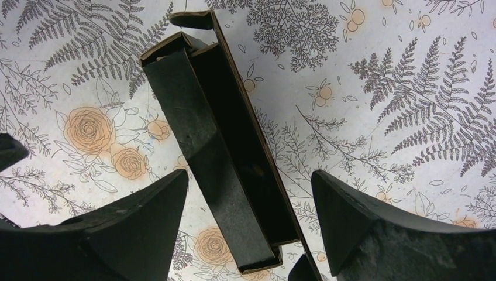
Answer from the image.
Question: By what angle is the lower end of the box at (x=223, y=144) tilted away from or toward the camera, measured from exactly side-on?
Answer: away by 13 degrees

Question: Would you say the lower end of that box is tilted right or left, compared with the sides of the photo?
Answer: right

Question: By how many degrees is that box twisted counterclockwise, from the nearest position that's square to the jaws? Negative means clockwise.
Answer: 26

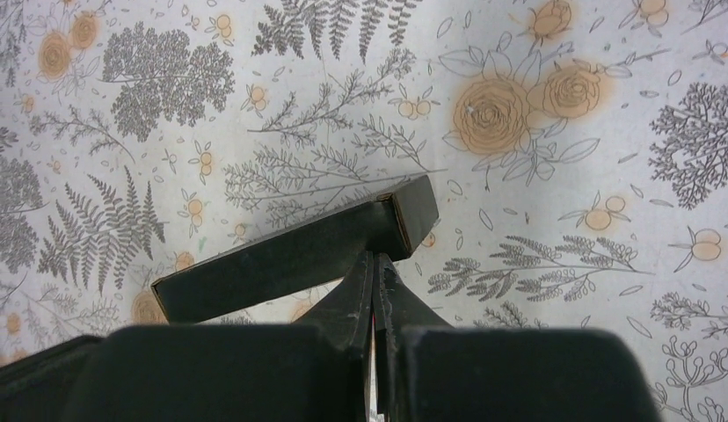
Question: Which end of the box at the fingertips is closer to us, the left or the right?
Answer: right

